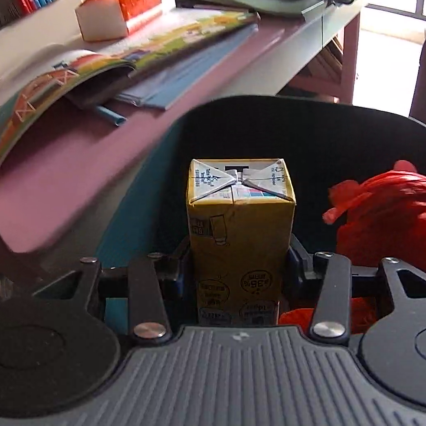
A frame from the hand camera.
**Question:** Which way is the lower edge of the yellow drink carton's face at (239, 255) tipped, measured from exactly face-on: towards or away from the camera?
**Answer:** away

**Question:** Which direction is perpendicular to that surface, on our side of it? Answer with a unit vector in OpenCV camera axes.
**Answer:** x=-0.06, y=0.49, z=-0.87

